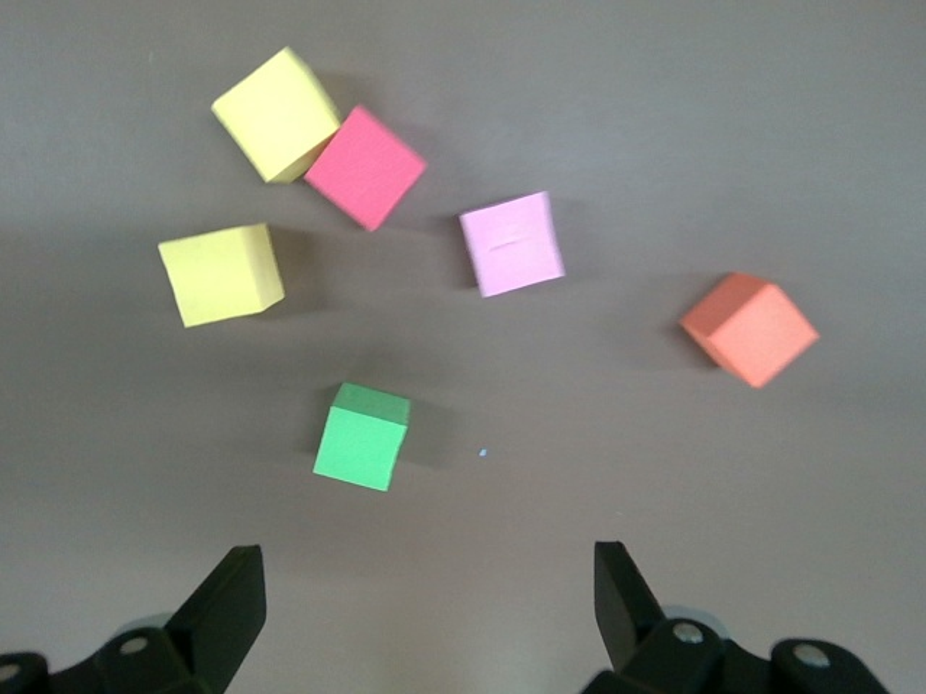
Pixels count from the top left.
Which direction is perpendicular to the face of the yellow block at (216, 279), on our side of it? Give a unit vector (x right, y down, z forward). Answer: [0.03, 0.25, -0.97]
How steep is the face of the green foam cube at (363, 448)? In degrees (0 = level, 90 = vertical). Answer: 2 degrees
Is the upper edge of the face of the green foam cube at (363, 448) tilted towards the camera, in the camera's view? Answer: yes
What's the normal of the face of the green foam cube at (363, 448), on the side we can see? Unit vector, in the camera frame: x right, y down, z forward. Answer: [0.02, 0.23, -0.97]
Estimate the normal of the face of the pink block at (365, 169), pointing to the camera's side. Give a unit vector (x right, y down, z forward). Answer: [0.01, 0.27, -0.96]
